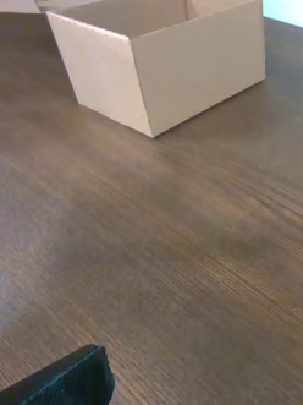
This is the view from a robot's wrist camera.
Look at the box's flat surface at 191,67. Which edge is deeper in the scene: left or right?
right

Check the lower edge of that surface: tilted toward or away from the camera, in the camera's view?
away

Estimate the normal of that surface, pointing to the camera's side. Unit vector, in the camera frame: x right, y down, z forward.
(0.64, 0.39, -0.67)

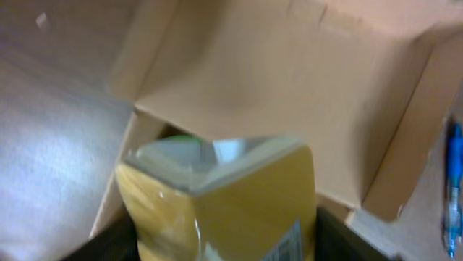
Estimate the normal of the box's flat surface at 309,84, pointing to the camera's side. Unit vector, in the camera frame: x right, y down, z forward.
(-0.09, -0.05, -1.00)

